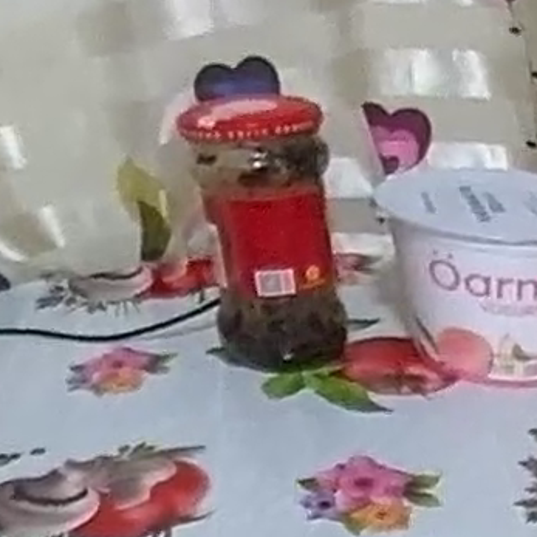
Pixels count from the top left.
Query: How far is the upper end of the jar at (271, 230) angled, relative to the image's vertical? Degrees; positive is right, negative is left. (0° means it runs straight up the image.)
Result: -6
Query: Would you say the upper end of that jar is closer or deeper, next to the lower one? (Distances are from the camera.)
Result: Closer
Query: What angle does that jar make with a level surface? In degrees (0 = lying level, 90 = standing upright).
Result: 87°
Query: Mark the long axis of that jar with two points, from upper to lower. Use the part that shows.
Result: (254, 95) and (283, 368)
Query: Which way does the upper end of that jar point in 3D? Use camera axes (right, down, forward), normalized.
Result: (-0.06, -0.92, -0.38)
